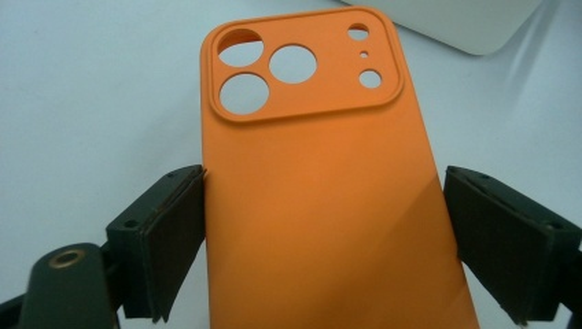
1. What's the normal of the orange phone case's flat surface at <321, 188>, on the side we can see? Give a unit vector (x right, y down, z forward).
[-0.01, -0.29, -0.96]
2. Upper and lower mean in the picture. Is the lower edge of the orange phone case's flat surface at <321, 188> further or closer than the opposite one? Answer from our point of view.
Closer.
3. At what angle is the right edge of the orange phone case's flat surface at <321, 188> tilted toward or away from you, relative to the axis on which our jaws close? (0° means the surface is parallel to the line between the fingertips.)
1° toward.
